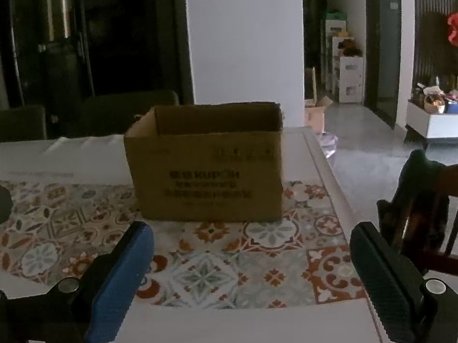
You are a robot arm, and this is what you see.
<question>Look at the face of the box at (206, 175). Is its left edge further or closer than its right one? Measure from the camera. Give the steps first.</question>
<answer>Normal (right, down, forward): [-0.12, 0.50, -0.86]
Result: Further</answer>
